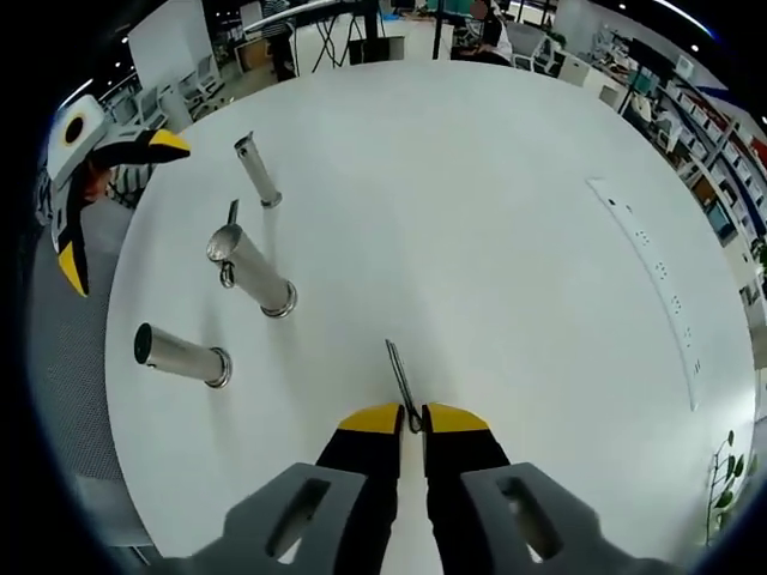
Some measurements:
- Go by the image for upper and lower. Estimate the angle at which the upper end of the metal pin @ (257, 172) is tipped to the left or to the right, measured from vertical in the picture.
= to the left by 27 degrees
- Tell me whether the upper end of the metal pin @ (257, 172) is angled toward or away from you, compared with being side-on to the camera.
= toward me
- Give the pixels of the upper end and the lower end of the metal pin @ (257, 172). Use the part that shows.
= (240, 137) and (275, 206)
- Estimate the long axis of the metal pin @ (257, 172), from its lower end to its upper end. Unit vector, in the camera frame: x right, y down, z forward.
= [-0.03, -0.38, -0.92]
